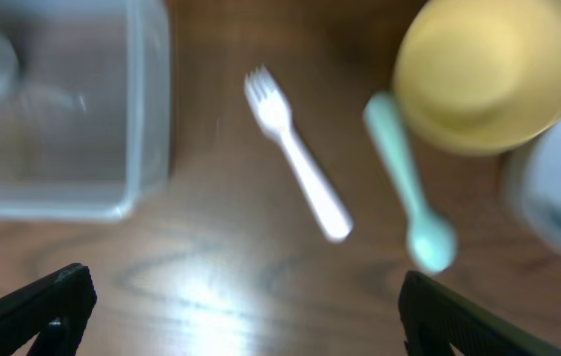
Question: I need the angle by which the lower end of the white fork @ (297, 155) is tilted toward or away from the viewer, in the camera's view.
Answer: 1° away

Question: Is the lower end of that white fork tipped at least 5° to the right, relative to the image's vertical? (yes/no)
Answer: yes

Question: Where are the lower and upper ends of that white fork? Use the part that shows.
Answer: (344, 239) and (250, 73)

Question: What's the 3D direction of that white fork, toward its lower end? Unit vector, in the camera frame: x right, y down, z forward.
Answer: x=0.49, y=0.87, z=0.05

